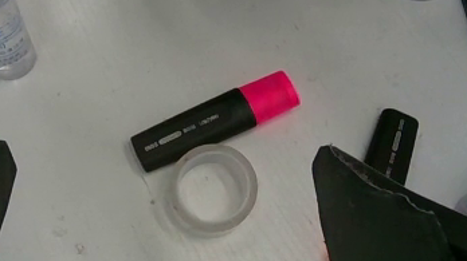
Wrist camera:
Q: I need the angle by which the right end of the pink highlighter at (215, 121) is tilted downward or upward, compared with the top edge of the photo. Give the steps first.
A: Ends: right (293, 86); left (137, 155)
Result: upward by 24 deg
